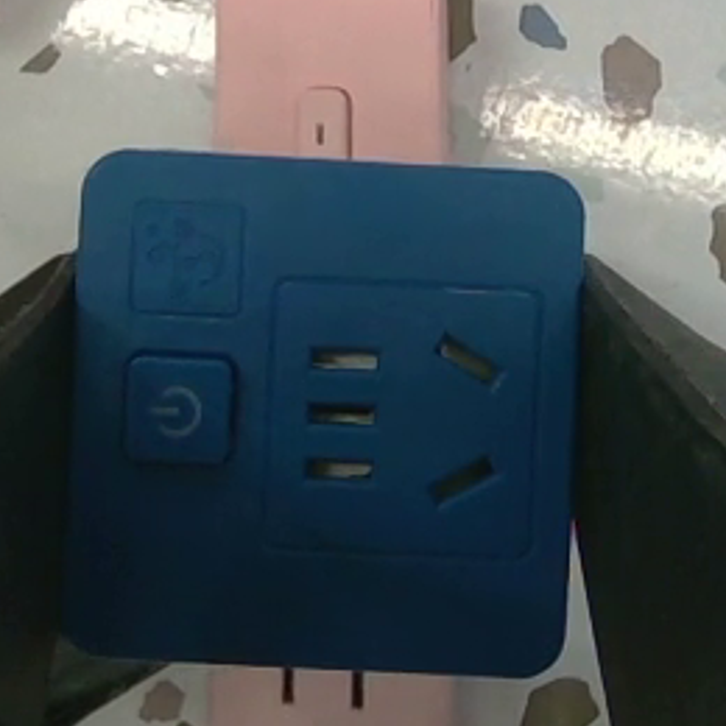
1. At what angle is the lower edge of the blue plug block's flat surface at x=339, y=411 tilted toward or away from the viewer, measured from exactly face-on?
5° away
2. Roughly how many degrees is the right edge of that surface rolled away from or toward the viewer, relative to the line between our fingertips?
2° toward
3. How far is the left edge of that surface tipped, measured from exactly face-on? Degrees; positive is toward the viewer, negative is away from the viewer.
-2
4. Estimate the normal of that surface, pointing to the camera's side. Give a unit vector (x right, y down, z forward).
x=-0.01, y=0.04, z=-1.00
